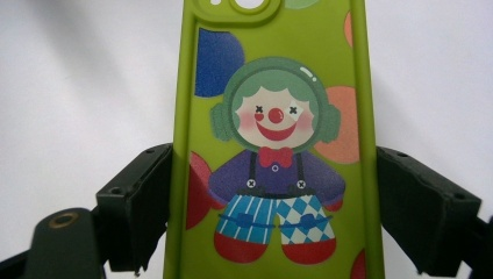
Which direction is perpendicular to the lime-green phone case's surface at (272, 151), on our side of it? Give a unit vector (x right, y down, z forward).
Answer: x=0.00, y=-0.18, z=-0.98
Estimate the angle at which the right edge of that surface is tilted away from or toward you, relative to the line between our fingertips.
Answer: Toward by 1°
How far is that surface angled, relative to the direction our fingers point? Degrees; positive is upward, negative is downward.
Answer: 28
